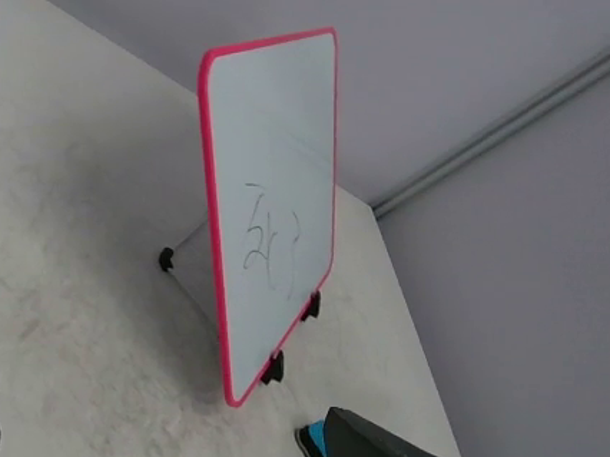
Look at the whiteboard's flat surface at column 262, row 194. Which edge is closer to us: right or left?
Left.

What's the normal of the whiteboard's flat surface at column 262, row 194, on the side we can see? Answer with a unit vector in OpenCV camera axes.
[0.96, 0.05, -0.27]

